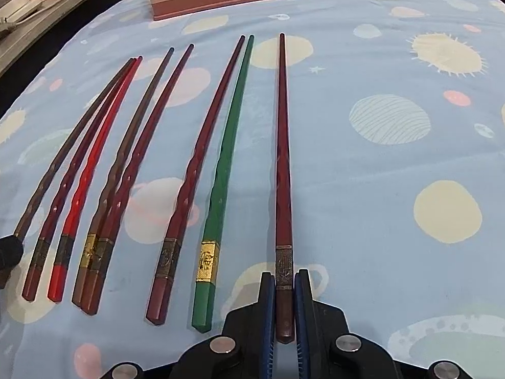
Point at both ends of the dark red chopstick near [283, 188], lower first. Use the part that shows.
[285, 342] and [281, 33]
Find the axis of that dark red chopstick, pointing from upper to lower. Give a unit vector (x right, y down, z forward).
x=-0.05, y=0.79, z=-0.61
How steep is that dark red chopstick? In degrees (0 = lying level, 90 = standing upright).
1°
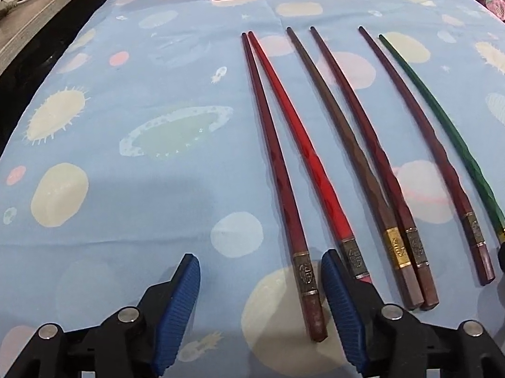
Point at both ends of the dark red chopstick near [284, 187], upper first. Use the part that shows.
[242, 33] and [320, 341]
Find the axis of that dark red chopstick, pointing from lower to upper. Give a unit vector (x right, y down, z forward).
x=-0.15, y=-0.83, z=0.53
